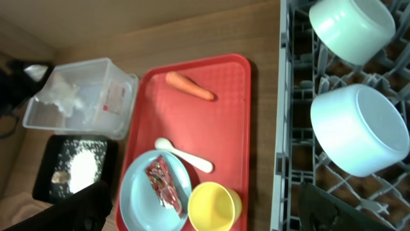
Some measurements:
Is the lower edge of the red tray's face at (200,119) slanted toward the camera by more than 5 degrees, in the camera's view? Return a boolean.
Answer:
true
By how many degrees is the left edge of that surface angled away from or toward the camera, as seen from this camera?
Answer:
away from the camera by 27 degrees
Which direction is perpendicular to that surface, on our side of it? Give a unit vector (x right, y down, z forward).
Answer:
(-0.42, -0.29, -0.86)
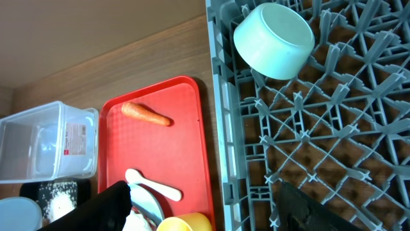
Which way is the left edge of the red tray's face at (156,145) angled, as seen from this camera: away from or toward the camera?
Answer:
away from the camera
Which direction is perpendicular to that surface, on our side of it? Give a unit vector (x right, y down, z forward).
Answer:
(-0.43, -0.17, -0.89)
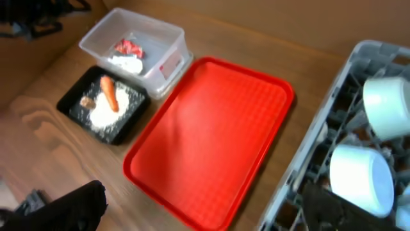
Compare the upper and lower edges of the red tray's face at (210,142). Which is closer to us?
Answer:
the lower edge
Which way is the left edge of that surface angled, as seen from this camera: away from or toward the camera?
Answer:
away from the camera
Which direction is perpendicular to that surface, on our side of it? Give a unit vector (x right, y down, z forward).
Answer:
(-0.21, -0.45, -0.87)
